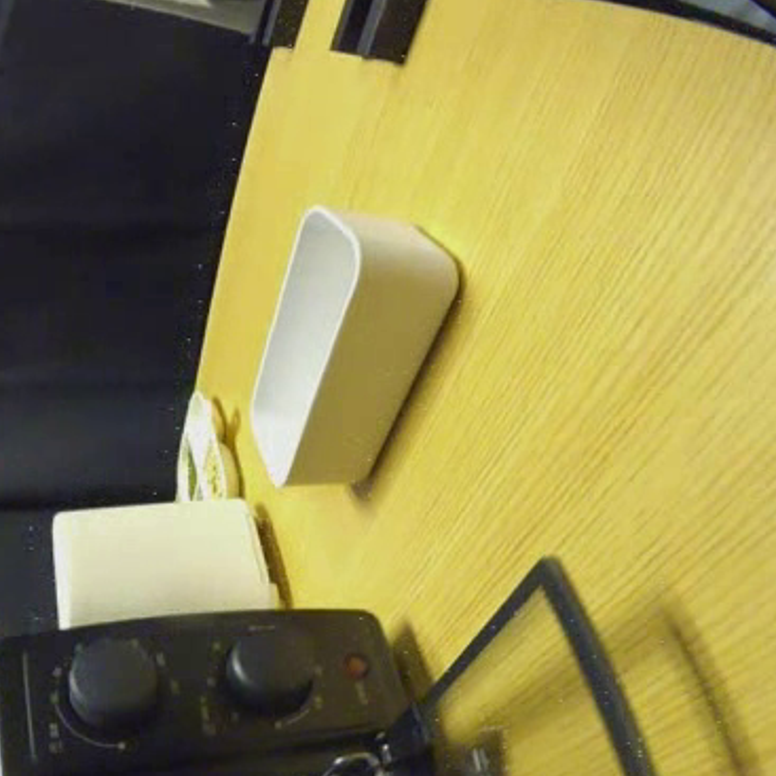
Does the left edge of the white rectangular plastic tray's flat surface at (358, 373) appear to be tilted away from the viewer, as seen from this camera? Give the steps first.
Normal (right, down, forward): x=0.30, y=0.56, z=-0.77
Result: Nope

